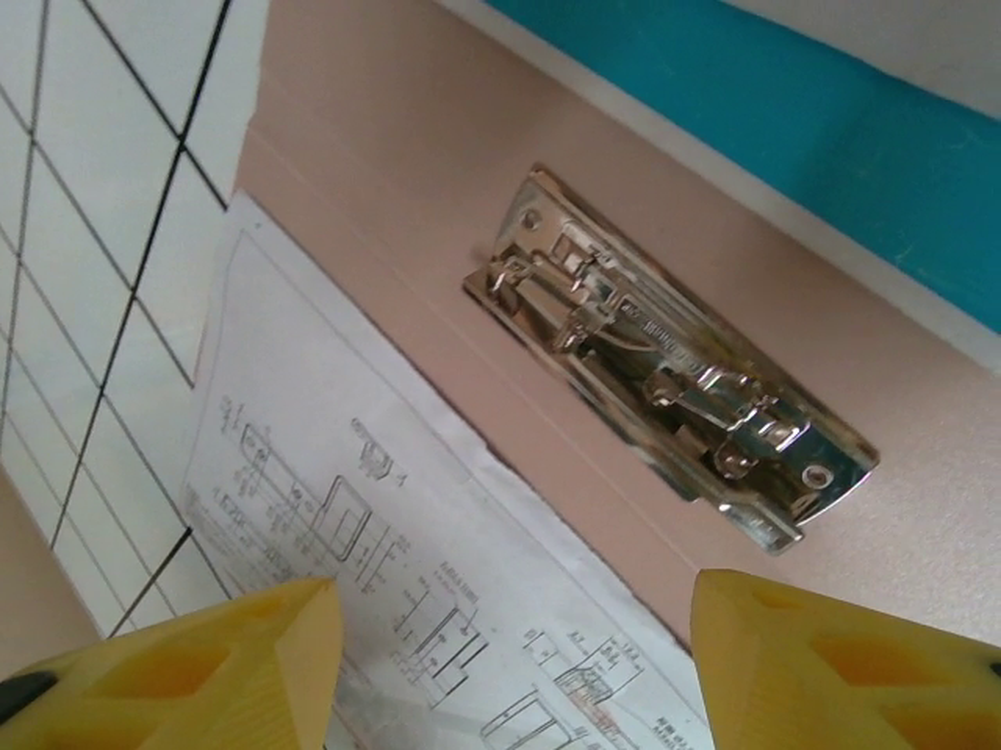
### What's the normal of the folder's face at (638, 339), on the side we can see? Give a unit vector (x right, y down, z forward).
x=-0.58, y=0.30, z=-0.75

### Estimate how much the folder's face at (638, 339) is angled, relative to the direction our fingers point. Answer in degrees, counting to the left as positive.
36

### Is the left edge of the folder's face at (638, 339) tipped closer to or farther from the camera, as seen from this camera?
Farther

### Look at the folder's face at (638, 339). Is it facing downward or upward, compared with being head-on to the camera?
Down

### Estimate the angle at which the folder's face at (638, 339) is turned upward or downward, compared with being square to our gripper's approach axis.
Up by 5 deg

